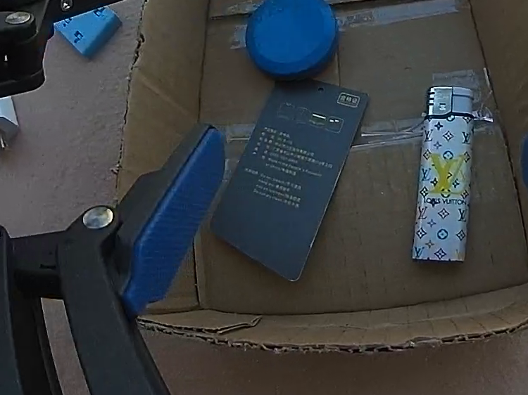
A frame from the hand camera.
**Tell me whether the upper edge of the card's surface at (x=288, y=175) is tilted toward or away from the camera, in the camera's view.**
away from the camera

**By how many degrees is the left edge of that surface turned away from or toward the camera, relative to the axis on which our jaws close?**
3° away from the camera

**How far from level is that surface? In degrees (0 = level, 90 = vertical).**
2°

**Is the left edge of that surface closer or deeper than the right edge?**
deeper

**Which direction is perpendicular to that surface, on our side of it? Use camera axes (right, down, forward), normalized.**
[-0.26, -0.20, -0.94]

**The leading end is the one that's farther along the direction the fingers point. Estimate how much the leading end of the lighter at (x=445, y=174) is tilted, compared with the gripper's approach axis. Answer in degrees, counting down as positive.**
-45

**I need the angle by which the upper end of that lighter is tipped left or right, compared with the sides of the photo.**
5° right

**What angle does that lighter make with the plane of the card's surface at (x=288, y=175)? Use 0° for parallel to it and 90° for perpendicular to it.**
5°

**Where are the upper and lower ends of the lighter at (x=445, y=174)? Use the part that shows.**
(x=452, y=87) and (x=435, y=261)

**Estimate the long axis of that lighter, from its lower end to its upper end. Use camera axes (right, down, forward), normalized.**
[0.21, -0.98, 0.06]

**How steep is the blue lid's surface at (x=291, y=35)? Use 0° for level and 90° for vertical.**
6°

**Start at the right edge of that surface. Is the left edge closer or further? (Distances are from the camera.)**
further

